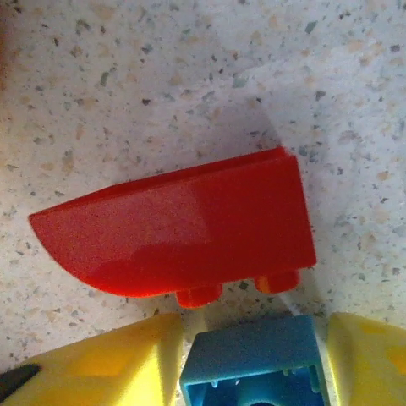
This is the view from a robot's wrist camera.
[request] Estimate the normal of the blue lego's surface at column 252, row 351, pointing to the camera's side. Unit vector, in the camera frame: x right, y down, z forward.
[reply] [-0.24, -0.97, -0.10]
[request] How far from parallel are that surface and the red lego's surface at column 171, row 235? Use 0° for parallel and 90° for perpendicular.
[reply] 85°
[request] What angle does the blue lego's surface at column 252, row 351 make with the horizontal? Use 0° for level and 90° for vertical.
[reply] 87°
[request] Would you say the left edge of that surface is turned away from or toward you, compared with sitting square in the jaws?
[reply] away from me
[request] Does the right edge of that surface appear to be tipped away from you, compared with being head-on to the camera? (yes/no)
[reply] no
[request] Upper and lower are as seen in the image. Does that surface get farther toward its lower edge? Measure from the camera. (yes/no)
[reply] no
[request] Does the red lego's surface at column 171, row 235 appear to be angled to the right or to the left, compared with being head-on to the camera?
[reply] to the left
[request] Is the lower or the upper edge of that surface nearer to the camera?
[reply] the upper edge
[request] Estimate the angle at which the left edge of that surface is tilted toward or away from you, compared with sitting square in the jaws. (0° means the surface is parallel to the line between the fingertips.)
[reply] away from me by 3°
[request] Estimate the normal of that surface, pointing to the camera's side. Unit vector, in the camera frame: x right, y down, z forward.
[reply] [-0.20, 0.24, -0.95]
